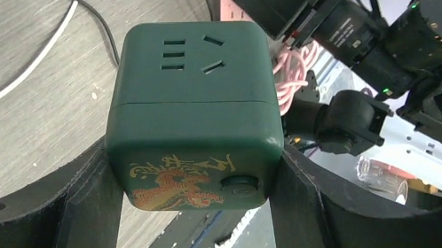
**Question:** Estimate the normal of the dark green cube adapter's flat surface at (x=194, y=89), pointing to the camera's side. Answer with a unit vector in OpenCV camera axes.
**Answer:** [0.03, -0.56, -0.83]

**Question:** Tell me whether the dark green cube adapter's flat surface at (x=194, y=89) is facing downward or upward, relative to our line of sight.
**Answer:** up

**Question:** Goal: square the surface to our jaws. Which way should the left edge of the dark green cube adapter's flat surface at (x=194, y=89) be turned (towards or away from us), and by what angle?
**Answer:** turn it towards us by 1 degree

